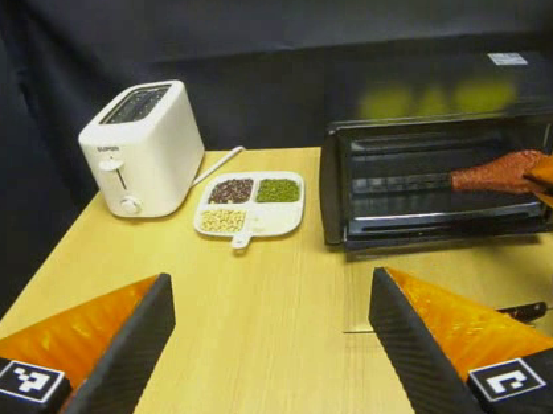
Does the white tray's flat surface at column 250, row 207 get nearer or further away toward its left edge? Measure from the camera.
Further away
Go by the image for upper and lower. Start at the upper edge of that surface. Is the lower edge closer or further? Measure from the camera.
Closer
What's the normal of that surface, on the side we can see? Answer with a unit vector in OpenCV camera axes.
[-0.07, -0.73, -0.68]
